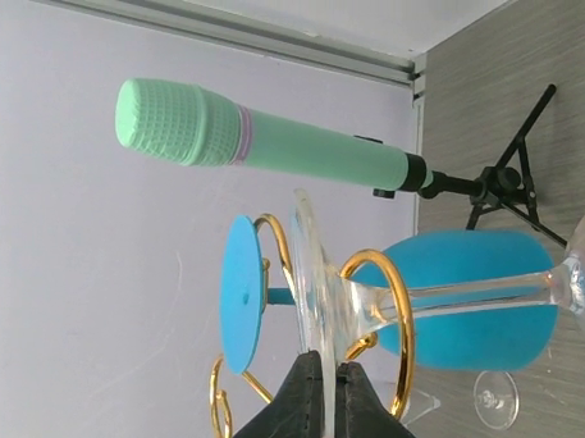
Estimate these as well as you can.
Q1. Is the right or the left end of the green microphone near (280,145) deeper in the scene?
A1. right

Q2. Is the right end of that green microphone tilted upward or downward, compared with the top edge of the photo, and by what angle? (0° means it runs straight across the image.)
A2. down by 13°

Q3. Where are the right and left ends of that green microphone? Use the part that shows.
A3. (431,180) and (116,108)

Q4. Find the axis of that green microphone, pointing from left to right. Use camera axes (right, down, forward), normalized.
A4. (0.81, 0.10, 0.58)

